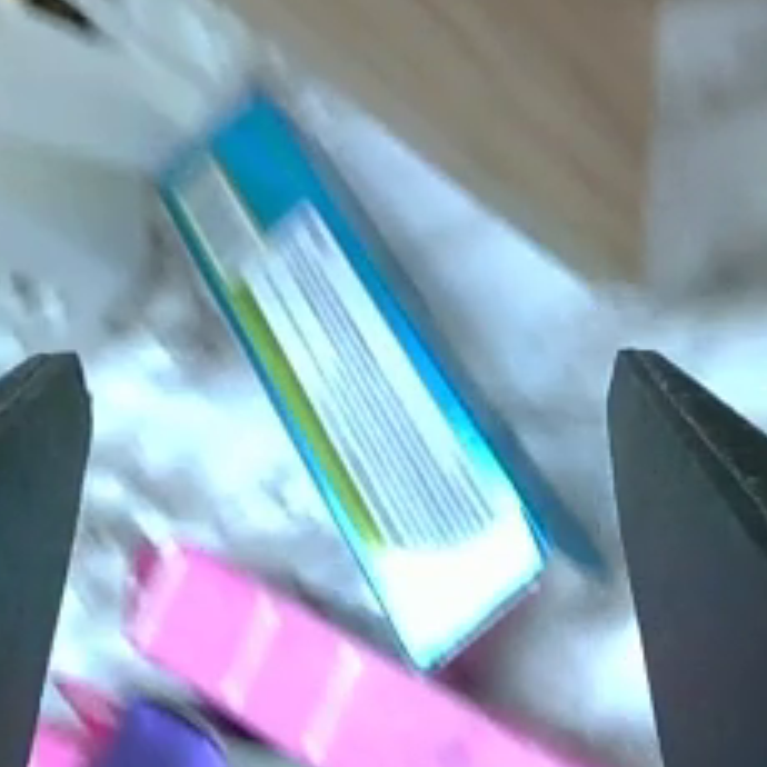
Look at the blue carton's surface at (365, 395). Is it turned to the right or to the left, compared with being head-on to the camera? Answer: Left.
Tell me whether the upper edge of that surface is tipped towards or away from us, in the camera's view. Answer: Away.
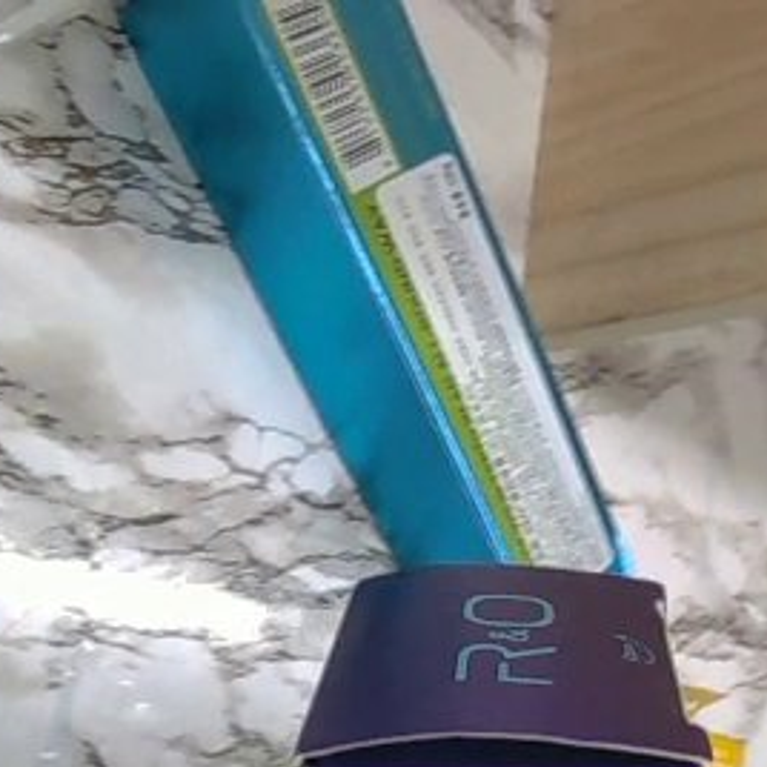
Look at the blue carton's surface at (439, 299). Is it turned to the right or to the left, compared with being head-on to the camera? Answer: Right.
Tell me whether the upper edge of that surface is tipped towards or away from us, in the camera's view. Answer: Away.
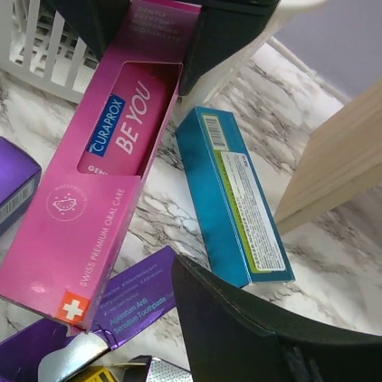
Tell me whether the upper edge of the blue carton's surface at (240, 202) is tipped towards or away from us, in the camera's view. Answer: Away.
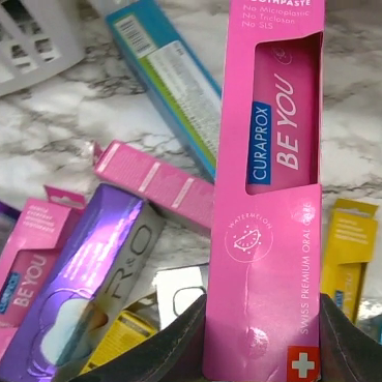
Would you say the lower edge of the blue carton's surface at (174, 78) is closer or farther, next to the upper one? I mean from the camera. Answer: Closer.
